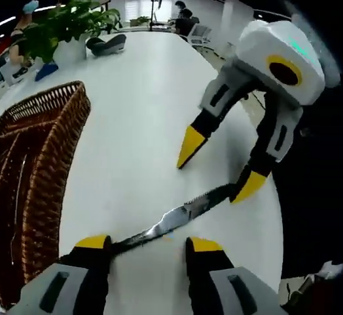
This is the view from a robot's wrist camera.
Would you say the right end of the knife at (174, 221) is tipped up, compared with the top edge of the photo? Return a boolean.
True
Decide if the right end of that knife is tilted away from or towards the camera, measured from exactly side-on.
Away from the camera
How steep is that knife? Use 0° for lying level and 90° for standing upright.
0°
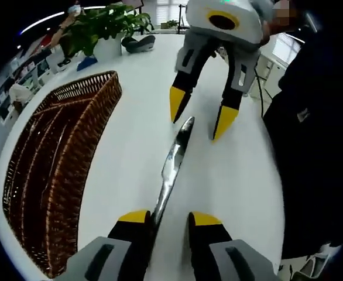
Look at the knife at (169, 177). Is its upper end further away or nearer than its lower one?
Further away
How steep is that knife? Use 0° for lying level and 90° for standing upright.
3°
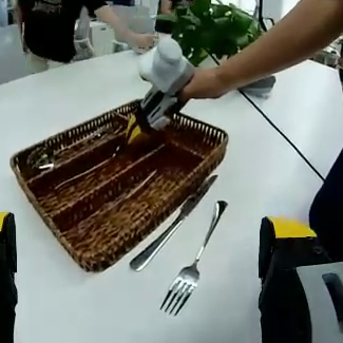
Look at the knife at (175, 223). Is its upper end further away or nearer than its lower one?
Further away
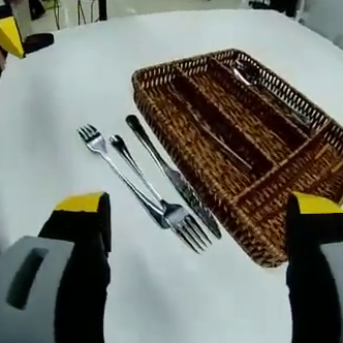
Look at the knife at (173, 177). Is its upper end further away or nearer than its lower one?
Further away
